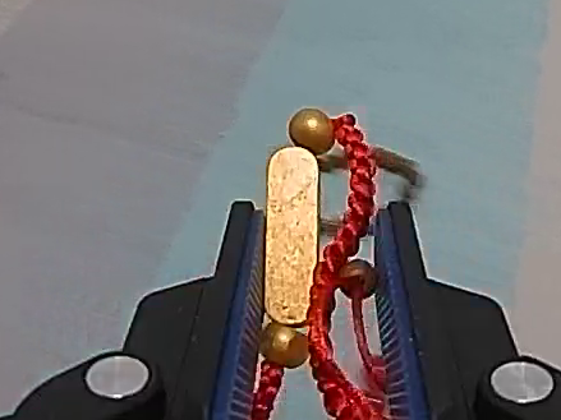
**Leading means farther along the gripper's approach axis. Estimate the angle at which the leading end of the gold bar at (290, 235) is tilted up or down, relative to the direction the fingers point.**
39 degrees up

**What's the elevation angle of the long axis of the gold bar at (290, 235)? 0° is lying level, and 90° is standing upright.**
11 degrees

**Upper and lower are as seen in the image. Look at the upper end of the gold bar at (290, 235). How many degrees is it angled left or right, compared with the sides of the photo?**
2 degrees right

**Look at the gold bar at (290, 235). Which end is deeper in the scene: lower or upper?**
The upper end

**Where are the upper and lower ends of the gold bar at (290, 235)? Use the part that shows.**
(293, 146) and (288, 325)

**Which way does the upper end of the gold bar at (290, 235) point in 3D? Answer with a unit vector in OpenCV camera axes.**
[0.04, -0.92, 0.39]

